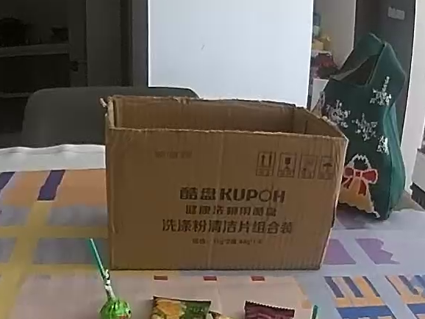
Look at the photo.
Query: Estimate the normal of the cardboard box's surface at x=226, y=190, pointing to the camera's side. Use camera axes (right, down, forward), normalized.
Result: (0.16, 0.35, -0.92)
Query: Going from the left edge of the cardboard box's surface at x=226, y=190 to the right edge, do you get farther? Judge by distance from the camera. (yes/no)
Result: yes
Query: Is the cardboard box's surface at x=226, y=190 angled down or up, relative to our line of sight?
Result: down
